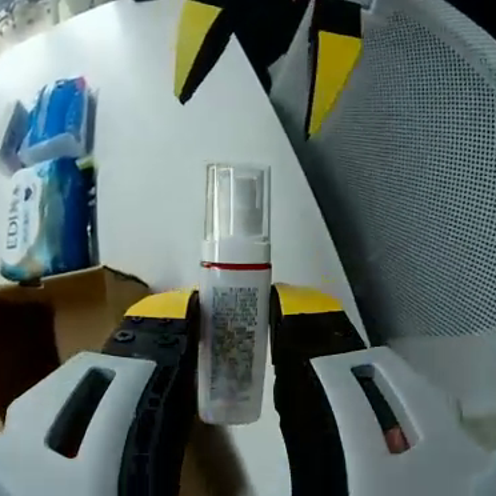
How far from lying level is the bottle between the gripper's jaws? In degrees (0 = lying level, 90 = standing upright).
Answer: 15°
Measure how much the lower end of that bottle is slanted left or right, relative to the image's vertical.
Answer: left by 3°
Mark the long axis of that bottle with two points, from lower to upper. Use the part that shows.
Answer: 227,424 and 239,165
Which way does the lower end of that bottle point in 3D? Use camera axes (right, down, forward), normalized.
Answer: [-0.03, 1.00, -0.01]
